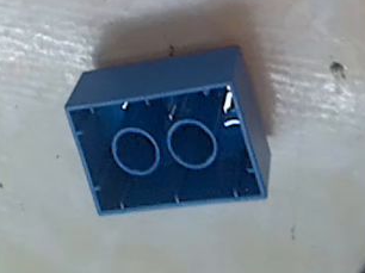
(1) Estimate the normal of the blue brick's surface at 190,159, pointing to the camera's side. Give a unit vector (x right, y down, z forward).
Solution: x=-0.18, y=0.44, z=-0.88
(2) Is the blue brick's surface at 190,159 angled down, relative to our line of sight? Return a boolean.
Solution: true
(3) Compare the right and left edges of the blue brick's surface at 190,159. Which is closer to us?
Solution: right
